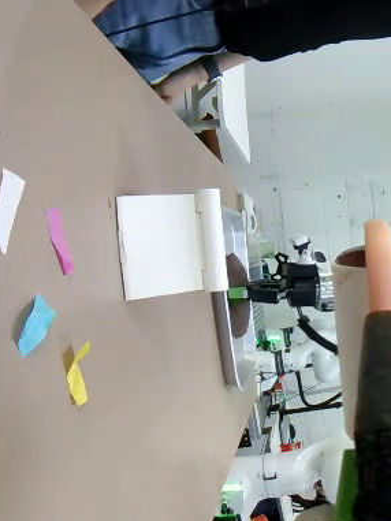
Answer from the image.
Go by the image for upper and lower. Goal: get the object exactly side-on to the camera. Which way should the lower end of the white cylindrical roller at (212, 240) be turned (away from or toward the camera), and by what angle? Turn it away from the camera by 3°
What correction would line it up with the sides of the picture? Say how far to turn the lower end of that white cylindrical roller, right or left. Turn it left by 6°
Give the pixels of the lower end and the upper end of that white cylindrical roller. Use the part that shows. (217, 291) and (207, 188)
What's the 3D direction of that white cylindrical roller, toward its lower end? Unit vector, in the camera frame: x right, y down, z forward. [0.12, 0.99, -0.01]
